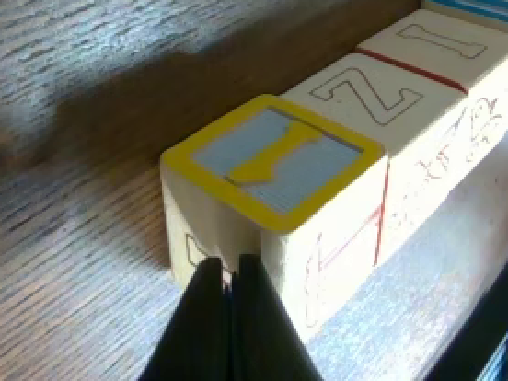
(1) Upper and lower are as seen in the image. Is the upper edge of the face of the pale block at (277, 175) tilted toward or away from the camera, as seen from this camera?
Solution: away
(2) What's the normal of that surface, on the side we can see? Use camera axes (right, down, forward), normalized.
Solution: [-0.02, -0.72, -0.69]
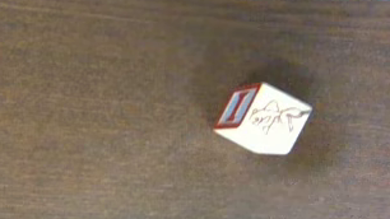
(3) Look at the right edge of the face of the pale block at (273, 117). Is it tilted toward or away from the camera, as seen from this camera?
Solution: away
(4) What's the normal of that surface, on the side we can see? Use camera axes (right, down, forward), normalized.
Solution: [0.37, -0.03, -0.93]
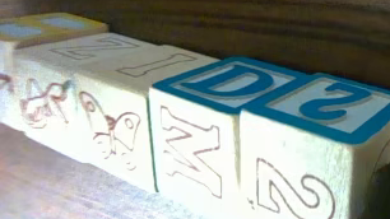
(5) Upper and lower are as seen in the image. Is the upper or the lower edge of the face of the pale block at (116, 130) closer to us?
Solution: upper
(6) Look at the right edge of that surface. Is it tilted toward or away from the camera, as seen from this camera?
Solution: toward
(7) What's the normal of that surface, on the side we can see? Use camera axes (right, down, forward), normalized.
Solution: [-0.74, 0.34, -0.59]
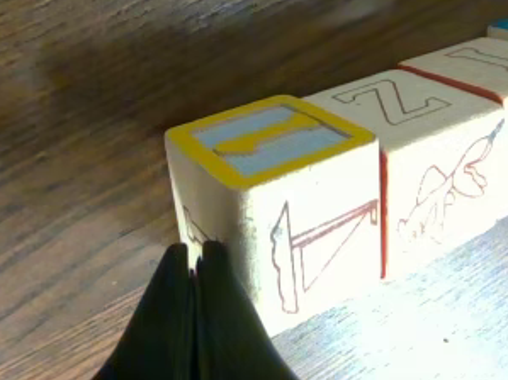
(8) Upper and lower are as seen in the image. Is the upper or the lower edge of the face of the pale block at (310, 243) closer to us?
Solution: upper
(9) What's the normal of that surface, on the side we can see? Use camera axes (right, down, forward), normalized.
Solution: [0.49, 0.38, -0.79]
